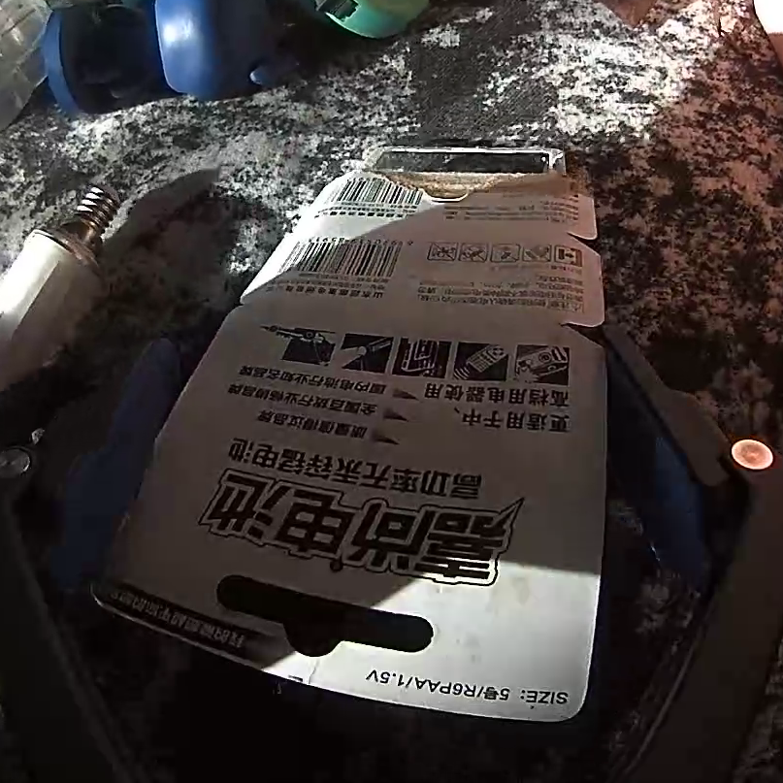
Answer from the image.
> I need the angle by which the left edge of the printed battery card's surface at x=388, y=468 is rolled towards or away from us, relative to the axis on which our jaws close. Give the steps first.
Normal (right, down, forward): [-0.08, -0.62, -0.78]
Line between the fingertips: [1.00, 0.00, 0.03]
Result: 6 degrees away
